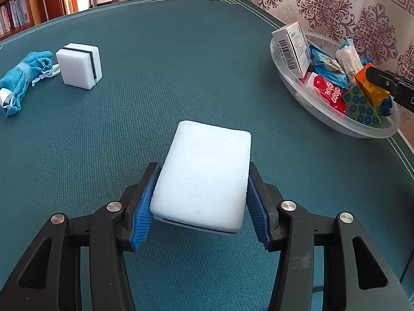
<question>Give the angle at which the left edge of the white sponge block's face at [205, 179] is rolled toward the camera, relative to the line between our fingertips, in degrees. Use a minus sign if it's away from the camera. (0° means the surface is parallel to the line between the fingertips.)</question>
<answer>5</answer>
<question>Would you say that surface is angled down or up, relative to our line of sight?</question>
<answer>up</answer>
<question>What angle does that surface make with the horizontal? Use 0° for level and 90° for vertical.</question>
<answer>3 degrees</answer>
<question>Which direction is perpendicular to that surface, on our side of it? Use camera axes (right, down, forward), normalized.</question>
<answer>x=0.12, y=-0.46, z=-0.88</answer>
